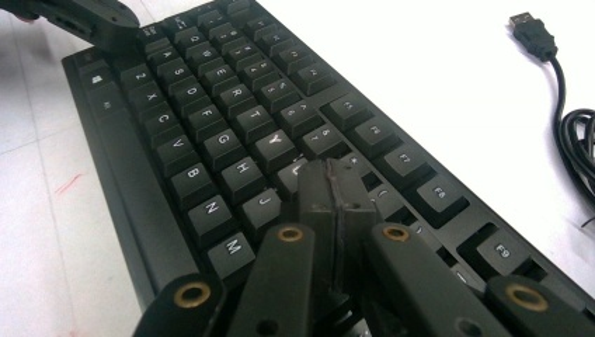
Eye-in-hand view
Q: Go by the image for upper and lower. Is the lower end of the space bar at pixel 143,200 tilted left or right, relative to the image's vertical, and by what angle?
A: right by 21 deg
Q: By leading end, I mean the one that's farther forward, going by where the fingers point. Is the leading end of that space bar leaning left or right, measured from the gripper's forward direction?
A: left
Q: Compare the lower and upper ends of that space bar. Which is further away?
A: upper
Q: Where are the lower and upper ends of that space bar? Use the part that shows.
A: 176,282 and 110,115
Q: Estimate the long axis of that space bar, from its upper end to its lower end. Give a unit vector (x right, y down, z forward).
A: x=0.54, y=0.70, z=-0.47
